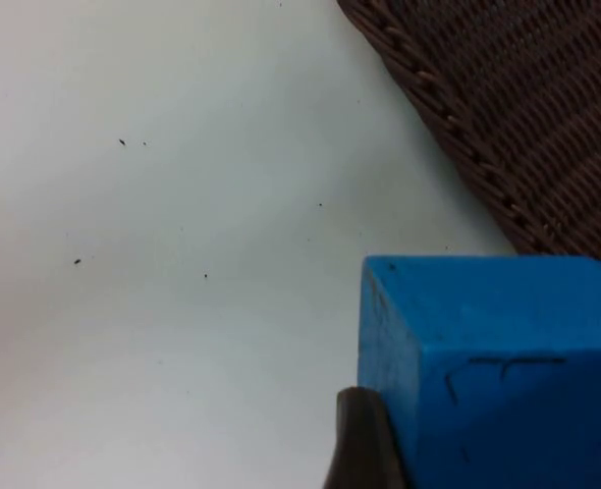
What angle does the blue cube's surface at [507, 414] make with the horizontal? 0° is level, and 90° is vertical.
15 degrees
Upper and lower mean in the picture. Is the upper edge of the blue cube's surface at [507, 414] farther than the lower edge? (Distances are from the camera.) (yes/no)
no
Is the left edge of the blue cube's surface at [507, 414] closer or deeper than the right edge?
closer
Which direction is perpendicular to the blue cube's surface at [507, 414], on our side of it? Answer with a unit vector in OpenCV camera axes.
x=0.08, y=0.13, z=-0.99
